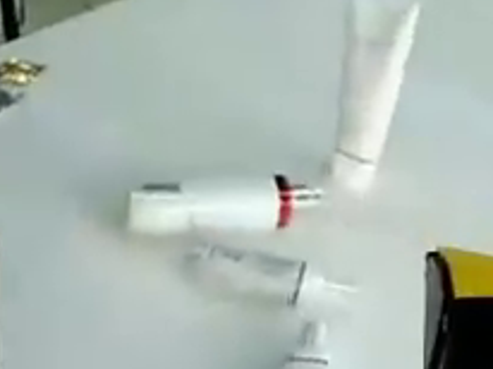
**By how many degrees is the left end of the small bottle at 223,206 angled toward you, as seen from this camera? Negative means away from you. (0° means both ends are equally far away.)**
8

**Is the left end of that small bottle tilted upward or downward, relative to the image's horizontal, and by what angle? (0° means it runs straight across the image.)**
4 degrees downward

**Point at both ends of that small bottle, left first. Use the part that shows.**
127,210 and 320,197

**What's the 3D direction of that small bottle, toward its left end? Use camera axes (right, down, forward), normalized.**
x=-0.98, y=0.07, z=-0.18

